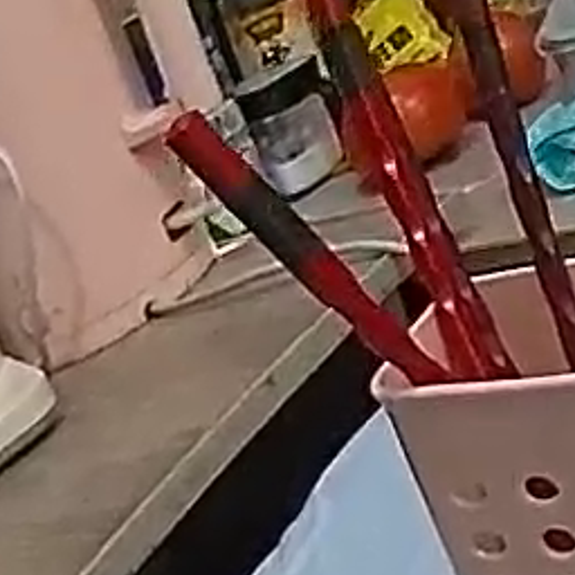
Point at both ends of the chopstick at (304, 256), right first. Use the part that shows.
(445, 393) and (168, 116)
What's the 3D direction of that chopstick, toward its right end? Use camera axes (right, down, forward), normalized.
[0.68, 0.62, 0.39]
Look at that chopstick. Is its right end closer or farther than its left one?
farther
